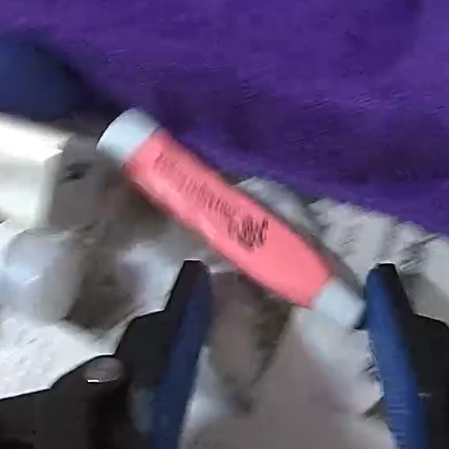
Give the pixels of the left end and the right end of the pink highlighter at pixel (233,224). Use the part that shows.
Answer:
(110,124) and (361,320)
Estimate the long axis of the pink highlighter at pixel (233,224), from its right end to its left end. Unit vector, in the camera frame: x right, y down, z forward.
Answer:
(-0.76, -0.60, 0.26)
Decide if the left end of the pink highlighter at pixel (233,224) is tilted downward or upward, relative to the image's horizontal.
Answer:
Upward.
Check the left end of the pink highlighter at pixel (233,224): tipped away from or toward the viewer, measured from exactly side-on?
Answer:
Away from the viewer.
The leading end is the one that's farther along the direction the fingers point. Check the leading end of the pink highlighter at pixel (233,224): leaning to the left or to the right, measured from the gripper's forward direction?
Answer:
To the left.
